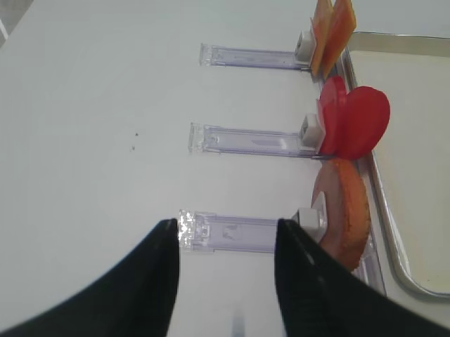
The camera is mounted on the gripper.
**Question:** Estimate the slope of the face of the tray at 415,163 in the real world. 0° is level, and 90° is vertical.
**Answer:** 2°

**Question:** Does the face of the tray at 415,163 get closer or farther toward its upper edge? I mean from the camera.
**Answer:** farther

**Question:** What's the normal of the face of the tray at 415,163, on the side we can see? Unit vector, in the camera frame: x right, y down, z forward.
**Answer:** (0.00, -0.55, -0.84)

